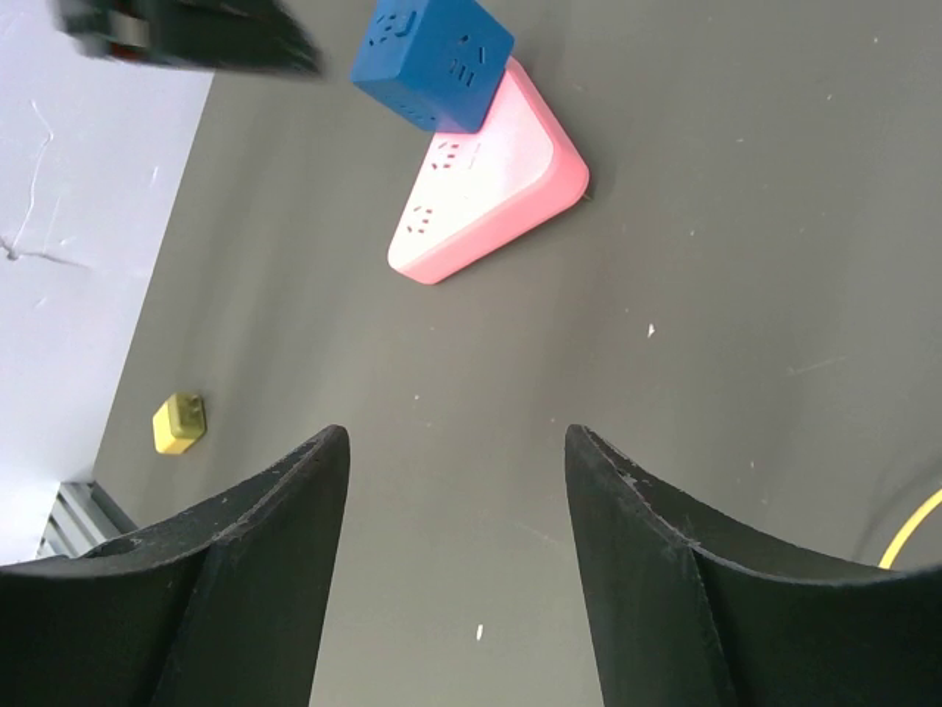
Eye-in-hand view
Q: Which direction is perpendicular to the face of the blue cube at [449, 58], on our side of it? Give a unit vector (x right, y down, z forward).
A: (0.43, 0.36, -0.83)
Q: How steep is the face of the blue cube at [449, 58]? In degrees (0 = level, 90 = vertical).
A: 72°.
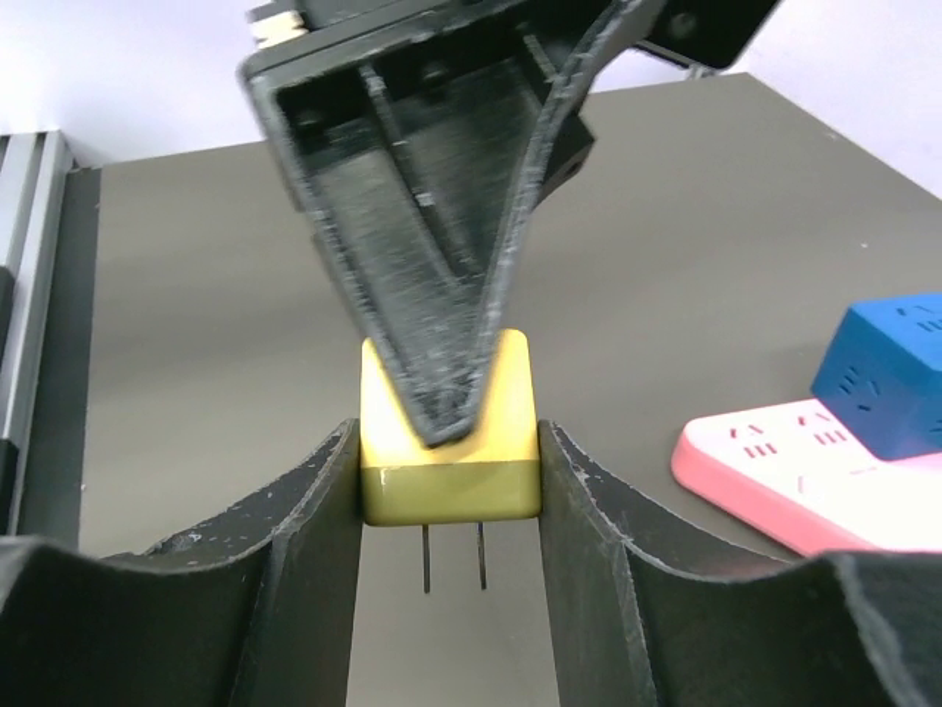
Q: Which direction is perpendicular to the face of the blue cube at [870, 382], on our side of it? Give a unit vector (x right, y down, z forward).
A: (-0.98, 0.11, -0.19)
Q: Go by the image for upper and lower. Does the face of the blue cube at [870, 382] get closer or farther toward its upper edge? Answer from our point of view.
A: Closer.
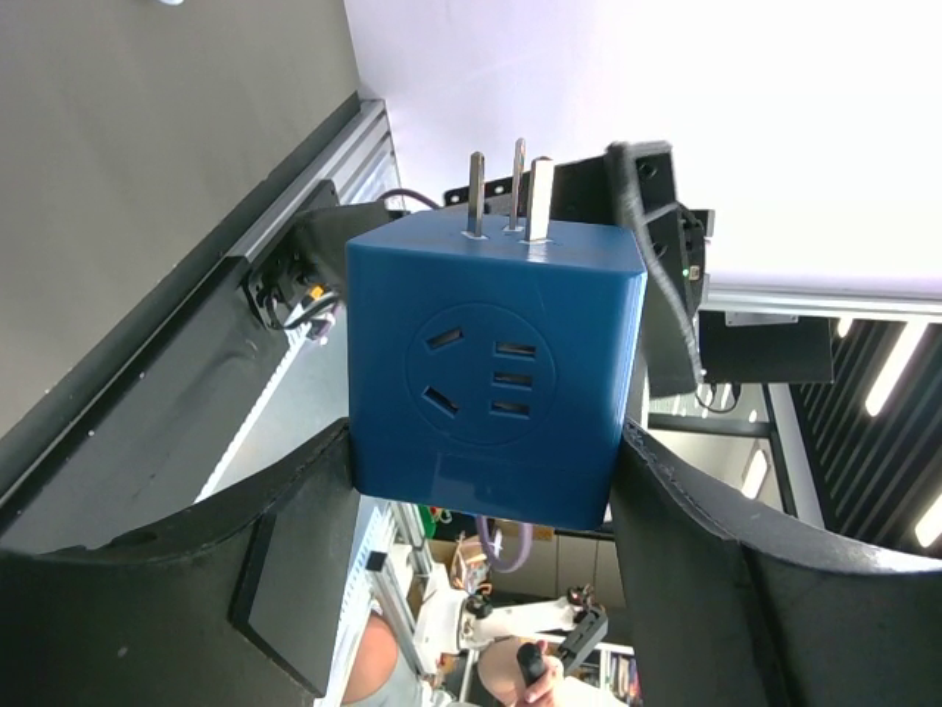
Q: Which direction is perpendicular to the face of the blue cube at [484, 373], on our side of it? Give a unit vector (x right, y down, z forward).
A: (-0.17, 0.34, -0.92)
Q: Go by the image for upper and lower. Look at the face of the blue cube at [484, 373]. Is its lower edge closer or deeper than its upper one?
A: Deeper.
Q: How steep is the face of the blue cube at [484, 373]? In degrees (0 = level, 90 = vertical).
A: 86°.
